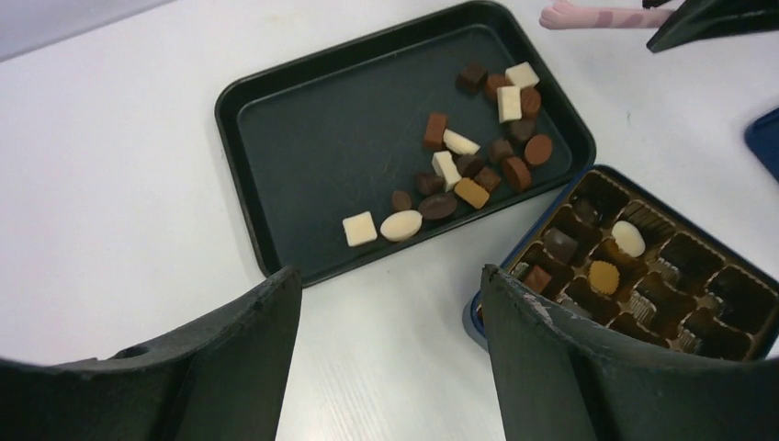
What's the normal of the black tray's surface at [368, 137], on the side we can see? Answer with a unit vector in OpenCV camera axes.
(-0.05, -0.34, -0.94)

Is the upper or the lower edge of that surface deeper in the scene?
upper

